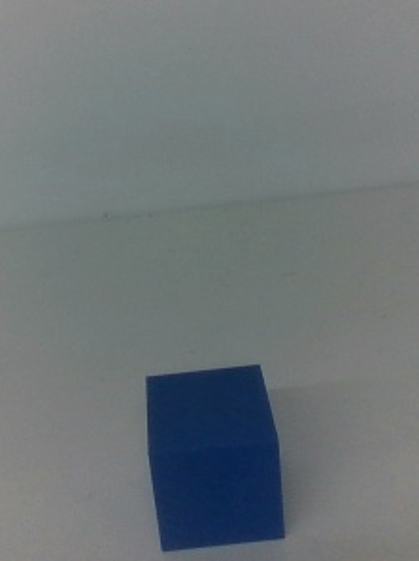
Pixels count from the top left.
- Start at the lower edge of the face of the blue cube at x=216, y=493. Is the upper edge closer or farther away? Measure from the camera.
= Closer.
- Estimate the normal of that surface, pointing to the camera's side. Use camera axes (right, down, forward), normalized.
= x=0.08, y=0.58, z=-0.81
